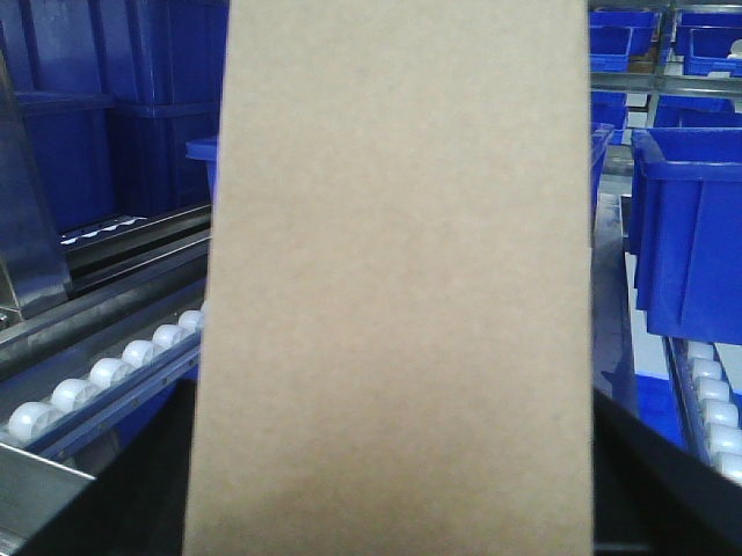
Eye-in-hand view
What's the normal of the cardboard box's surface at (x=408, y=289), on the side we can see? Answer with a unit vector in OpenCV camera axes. (-0.04, -0.03, -1.00)
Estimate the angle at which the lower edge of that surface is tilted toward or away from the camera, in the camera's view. 1 degree toward the camera
